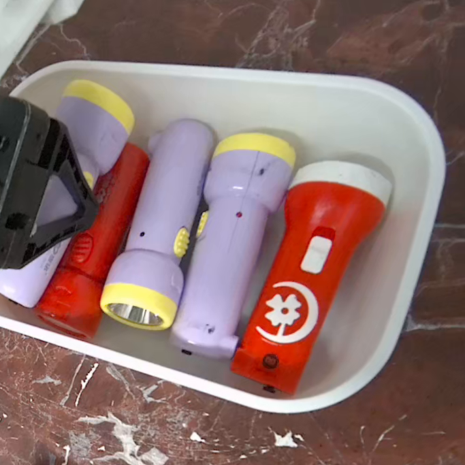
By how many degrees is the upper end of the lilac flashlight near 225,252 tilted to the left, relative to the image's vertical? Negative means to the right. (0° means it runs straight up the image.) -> -17
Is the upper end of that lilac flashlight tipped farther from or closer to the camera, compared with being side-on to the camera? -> farther
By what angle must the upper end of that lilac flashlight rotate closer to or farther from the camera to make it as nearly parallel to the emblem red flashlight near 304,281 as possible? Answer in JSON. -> {"turn": "closer", "degrees": 4}
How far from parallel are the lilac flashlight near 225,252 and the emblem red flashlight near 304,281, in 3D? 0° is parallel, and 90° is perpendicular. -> 5°
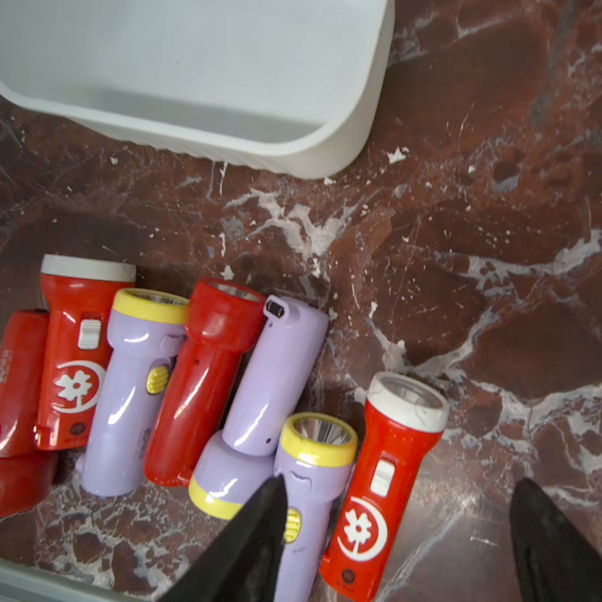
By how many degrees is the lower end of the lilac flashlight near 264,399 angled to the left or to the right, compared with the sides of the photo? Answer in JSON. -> {"direction": "left", "degrees": 25}
